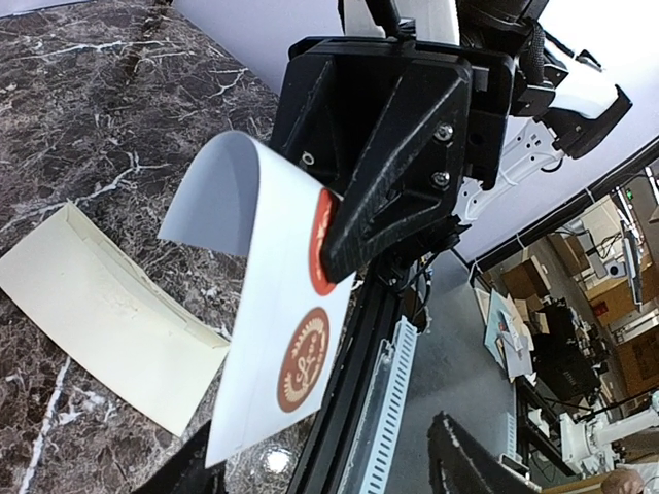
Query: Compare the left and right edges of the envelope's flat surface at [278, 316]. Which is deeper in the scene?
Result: Right.
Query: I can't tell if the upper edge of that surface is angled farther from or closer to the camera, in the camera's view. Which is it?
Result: Closer.
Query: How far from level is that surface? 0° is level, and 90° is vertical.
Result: 40°.
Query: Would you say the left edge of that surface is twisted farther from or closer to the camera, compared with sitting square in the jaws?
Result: Closer.
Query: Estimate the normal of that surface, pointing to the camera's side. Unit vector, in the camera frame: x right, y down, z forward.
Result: (0.89, 0.13, -0.45)
